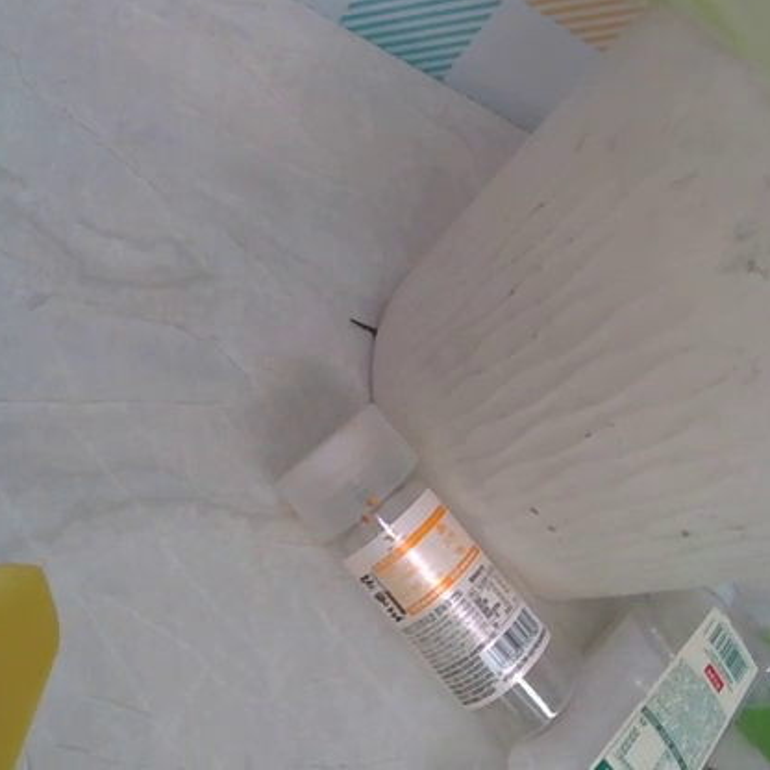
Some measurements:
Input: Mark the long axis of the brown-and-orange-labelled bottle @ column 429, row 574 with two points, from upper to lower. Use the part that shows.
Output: column 323, row 443 and column 548, row 721
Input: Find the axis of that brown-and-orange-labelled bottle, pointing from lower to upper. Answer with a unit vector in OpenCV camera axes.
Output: [-0.63, -0.78, -0.01]
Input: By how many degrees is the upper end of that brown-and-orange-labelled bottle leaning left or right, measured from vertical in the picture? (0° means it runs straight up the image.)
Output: Left by 39°
